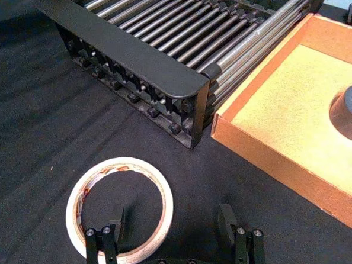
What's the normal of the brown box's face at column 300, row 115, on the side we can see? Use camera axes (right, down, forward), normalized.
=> x=-0.02, y=-0.56, z=-0.83
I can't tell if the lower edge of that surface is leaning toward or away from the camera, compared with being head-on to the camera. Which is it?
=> Toward.
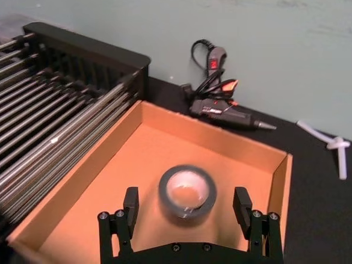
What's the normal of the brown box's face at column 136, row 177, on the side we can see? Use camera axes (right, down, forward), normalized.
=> x=0.07, y=-0.70, z=-0.71
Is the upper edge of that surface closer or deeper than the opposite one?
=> Deeper.
